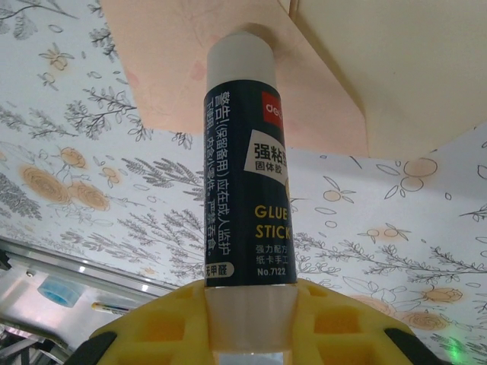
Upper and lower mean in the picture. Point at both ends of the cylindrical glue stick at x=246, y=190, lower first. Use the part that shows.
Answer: x=255, y=352 and x=237, y=32
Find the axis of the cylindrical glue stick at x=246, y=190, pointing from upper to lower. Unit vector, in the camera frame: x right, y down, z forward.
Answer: x=0.05, y=0.97, z=-0.24
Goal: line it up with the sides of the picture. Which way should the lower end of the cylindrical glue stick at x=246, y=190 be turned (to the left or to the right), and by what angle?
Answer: turn it 3° left
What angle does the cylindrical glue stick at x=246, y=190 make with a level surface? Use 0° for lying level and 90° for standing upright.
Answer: 53°
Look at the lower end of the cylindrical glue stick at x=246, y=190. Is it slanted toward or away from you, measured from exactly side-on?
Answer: toward
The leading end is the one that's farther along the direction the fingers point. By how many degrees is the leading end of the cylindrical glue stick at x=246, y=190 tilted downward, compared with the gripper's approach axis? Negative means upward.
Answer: -51
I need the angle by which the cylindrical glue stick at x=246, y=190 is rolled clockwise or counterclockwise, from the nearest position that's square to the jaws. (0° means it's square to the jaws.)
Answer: 3° CCW
